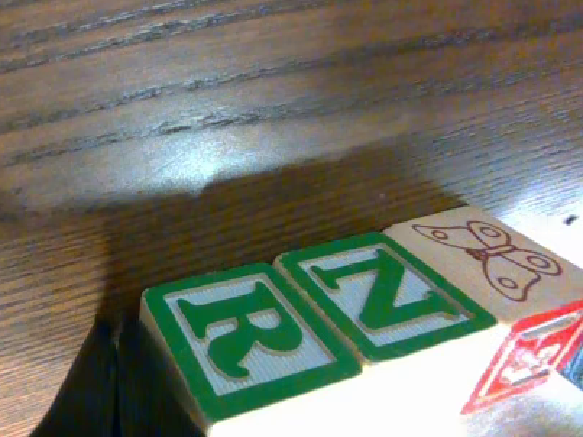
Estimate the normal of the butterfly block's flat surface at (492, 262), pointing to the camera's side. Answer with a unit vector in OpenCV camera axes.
x=0.20, y=-0.79, z=-0.58
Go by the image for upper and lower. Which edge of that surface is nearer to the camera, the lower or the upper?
Lower
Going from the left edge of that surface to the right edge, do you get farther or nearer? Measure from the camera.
Farther
